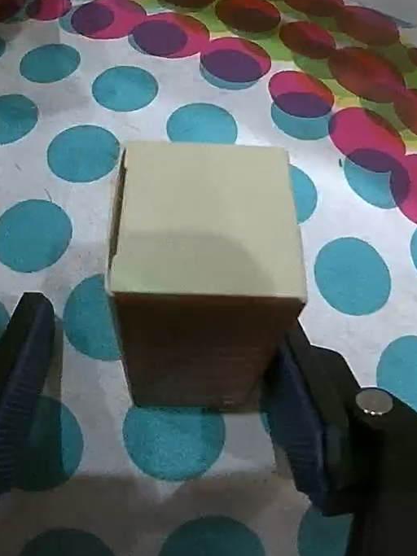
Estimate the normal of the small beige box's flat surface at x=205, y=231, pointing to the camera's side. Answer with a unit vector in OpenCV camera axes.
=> (0.11, -0.43, -0.90)
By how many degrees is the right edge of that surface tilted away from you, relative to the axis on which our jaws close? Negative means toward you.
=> 1
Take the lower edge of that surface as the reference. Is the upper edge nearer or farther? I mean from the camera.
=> farther
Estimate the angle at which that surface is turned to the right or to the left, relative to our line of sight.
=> 7 degrees right
